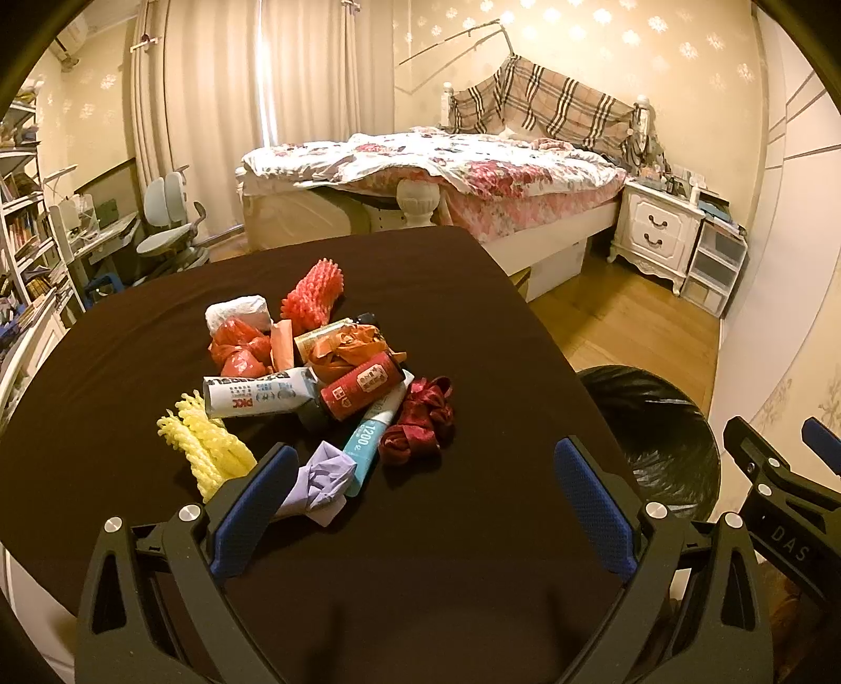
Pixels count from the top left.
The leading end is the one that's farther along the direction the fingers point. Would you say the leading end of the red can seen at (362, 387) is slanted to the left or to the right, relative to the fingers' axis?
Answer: to the right
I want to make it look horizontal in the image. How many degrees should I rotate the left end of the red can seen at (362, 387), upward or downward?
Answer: turn it 33° upward
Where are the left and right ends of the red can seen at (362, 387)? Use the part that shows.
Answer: (327, 409) and (396, 364)
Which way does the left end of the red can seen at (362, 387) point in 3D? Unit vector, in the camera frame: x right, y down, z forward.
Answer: [-0.81, 0.52, -0.26]
